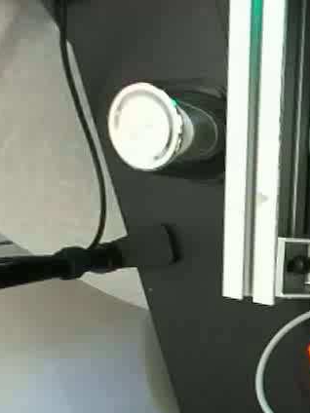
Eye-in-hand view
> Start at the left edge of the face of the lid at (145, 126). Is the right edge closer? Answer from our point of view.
yep
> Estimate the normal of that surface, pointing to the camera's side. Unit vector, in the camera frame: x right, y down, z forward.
[-0.63, 0.06, -0.78]
